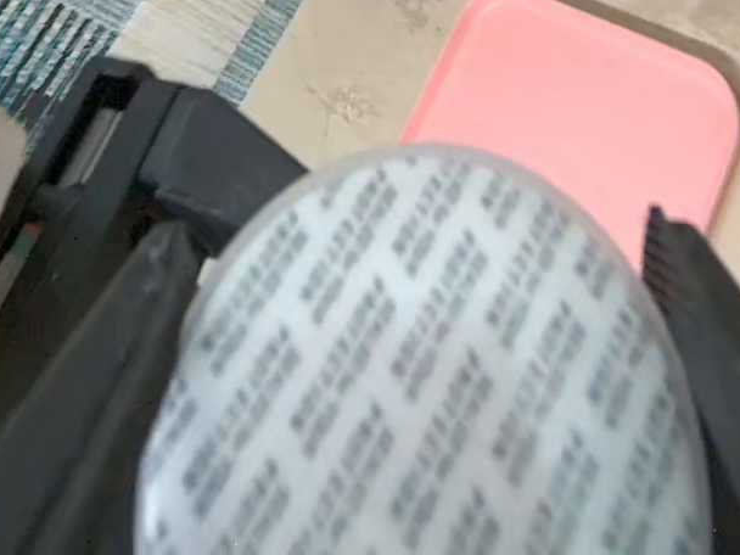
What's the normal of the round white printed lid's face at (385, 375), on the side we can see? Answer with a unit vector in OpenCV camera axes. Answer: [-0.08, -0.18, -0.98]
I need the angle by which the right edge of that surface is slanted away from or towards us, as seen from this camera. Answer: 3 degrees towards
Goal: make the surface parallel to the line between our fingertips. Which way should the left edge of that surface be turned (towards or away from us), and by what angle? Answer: turn it 1 degree towards us
